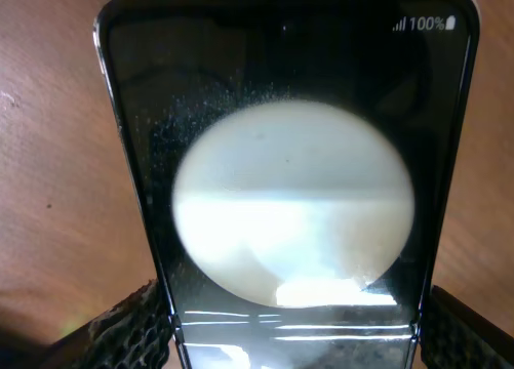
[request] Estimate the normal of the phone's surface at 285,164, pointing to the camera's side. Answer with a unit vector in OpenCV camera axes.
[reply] (-0.14, 0.39, -0.91)
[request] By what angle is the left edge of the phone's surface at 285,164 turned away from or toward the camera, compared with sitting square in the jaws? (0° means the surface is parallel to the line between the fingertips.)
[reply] 1 degree away
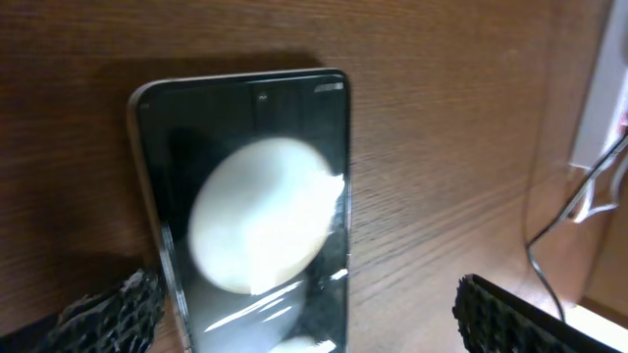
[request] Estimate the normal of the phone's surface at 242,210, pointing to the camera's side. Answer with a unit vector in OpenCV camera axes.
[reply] (0.60, 0.28, -0.75)
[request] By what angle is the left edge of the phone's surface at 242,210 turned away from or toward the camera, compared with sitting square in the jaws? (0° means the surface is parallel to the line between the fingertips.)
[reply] 37 degrees toward
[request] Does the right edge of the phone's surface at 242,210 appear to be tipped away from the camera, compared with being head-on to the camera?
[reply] yes
